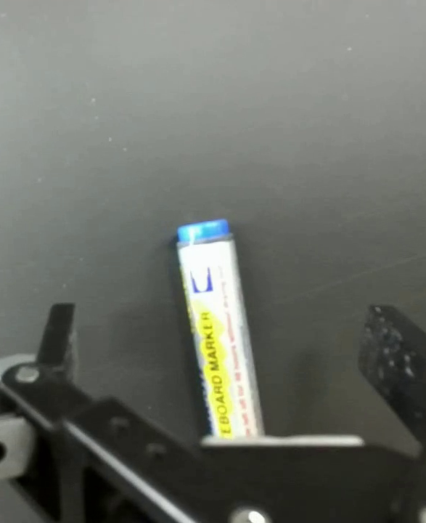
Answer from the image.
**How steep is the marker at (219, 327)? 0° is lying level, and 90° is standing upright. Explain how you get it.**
Ends: lower (240, 438); upper (200, 222)
Axis, upper to lower (right, down, forward): x=0.18, y=0.98, z=0.07
Up: x=0.26, y=0.01, z=-0.97
Result: 0°

